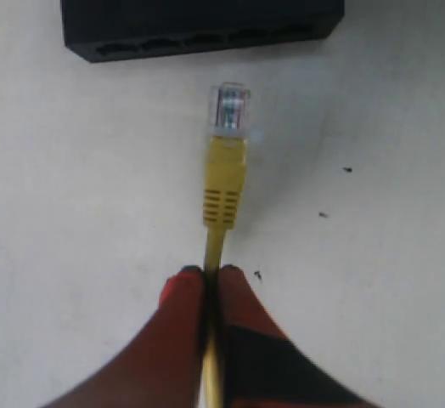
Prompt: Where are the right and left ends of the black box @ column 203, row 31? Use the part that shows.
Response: column 343, row 21 and column 64, row 39

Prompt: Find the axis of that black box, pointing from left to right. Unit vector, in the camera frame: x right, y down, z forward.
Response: [1.00, -0.06, 0.02]

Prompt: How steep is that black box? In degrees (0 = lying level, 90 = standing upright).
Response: 5 degrees

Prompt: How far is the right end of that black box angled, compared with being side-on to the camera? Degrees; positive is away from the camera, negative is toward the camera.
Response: 0

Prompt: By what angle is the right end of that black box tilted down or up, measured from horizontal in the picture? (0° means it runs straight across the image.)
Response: 4 degrees up

